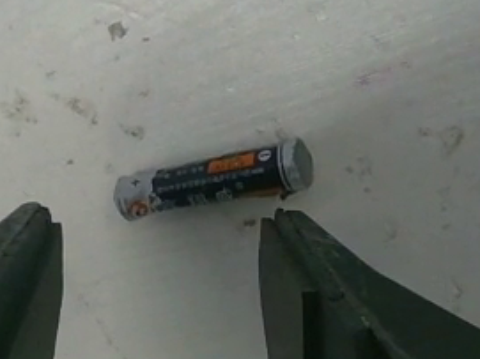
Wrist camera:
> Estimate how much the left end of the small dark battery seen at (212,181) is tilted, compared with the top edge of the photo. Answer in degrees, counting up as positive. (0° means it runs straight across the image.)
-9
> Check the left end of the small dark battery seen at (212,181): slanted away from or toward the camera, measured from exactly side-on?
away
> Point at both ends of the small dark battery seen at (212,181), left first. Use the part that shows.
(113,197) and (312,165)
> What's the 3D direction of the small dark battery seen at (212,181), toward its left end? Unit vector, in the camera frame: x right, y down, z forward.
x=-0.91, y=0.15, z=0.38
